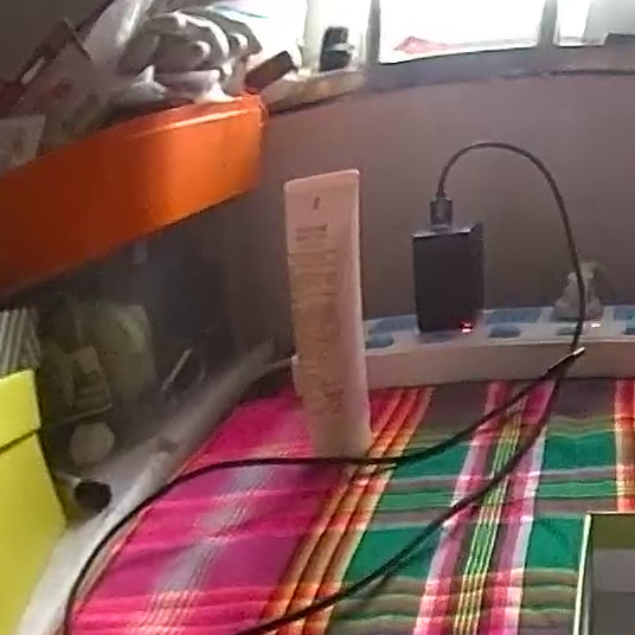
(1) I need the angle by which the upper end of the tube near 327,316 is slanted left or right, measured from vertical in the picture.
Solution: 3 degrees left
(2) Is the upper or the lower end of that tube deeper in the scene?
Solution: lower
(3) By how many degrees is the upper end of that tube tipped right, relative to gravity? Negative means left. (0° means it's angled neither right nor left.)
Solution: 3
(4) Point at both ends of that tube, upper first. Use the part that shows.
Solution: 325,173 and 341,459
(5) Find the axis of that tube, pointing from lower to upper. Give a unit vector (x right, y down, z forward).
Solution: (-0.13, -0.98, -0.16)
